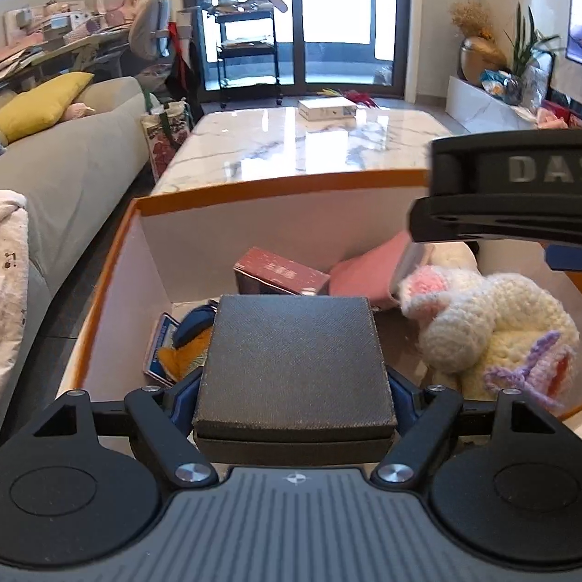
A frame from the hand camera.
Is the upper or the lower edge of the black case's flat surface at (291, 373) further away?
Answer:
the upper edge
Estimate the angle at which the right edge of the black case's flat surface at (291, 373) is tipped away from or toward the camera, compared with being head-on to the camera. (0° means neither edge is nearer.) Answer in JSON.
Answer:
{"direction": "toward", "degrees": 1}
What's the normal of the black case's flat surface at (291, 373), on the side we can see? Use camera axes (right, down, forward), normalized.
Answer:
x=-0.01, y=-0.68, z=-0.73
